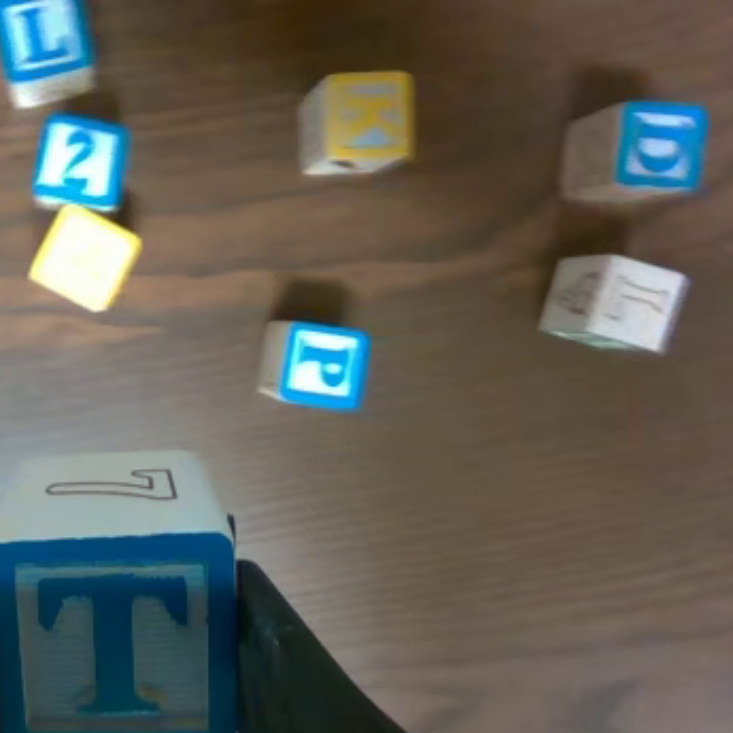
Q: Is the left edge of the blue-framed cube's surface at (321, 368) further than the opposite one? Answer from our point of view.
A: no
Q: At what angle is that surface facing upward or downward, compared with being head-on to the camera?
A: 4 degrees downward
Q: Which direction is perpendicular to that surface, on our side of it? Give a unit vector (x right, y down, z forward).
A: x=0.37, y=0.06, z=-0.93
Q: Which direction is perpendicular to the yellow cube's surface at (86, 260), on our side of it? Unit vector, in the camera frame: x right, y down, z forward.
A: x=0.38, y=0.13, z=-0.91
